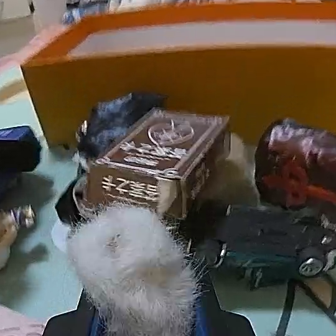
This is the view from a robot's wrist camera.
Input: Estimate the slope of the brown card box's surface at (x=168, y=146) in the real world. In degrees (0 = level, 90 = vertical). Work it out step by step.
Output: Normal (right, down, forward): x=-0.06, y=-0.80, z=-0.59
Up: x=-0.13, y=-0.82, z=-0.56
Result: 5 degrees
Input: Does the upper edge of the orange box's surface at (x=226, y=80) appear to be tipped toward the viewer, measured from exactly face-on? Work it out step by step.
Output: Normal (right, down, forward): x=-0.21, y=0.58, z=-0.78
Result: Yep
